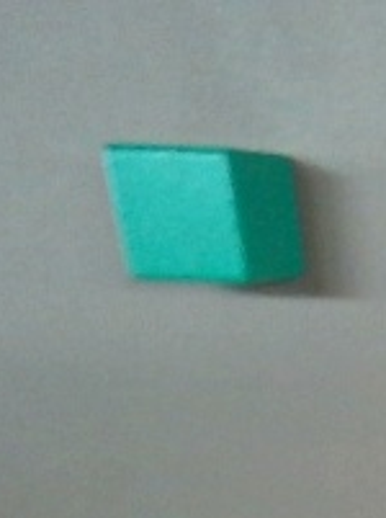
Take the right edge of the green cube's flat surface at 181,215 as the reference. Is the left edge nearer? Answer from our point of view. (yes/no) No
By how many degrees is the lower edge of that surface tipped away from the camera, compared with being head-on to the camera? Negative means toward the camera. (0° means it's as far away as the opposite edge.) 4
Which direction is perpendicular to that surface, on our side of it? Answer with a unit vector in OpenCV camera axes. [-0.49, 0.10, -0.87]
